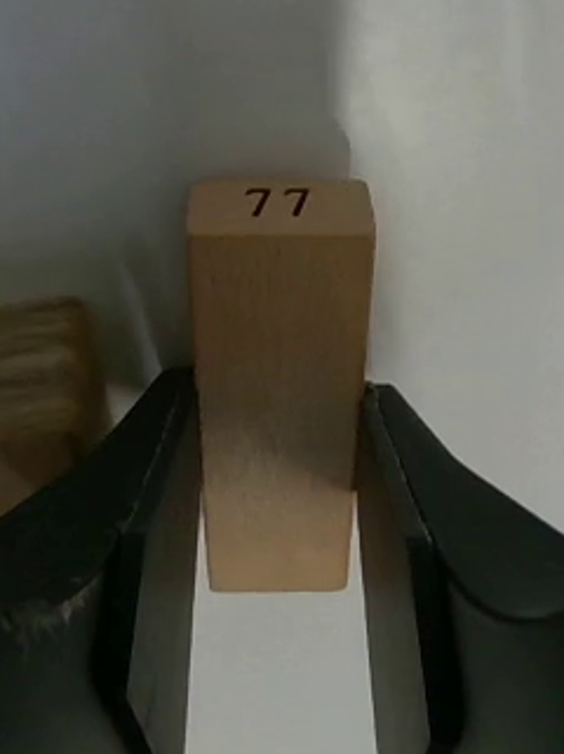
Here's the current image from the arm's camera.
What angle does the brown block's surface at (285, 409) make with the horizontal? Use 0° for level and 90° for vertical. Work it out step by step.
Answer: Normal (right, down, forward): x=0.01, y=0.64, z=-0.76
Up: x=0.14, y=0.66, z=-0.74
Result: 8 degrees
